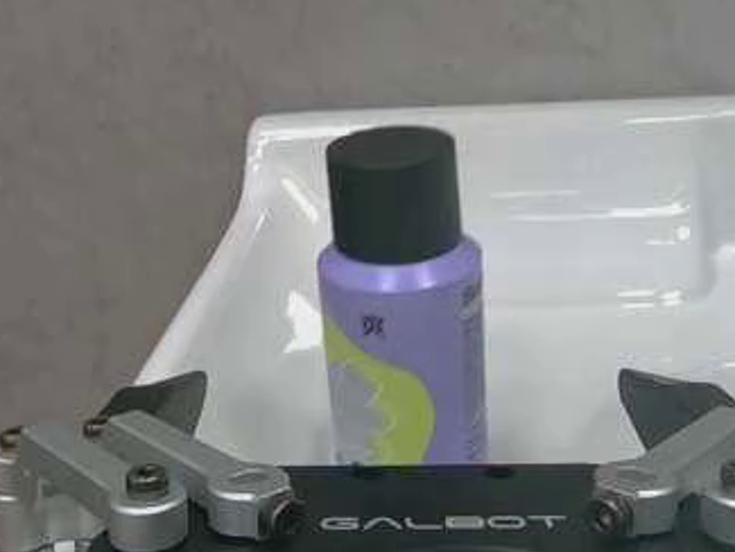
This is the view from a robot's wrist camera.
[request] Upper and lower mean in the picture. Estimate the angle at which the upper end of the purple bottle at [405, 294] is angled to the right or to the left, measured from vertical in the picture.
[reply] 8 deg left
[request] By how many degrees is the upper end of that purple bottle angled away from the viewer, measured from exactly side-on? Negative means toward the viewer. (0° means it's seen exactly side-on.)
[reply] -22
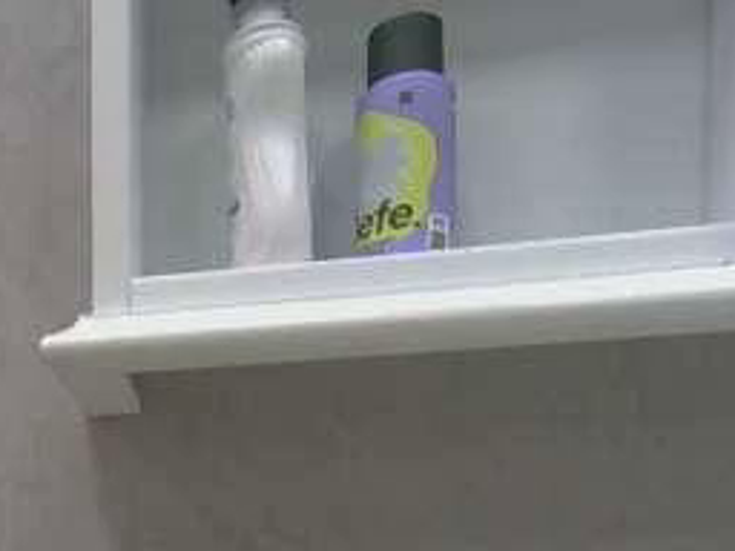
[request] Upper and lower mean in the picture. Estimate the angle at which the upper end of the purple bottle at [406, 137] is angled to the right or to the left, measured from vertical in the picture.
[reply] 1 deg right
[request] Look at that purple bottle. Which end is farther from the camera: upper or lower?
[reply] upper
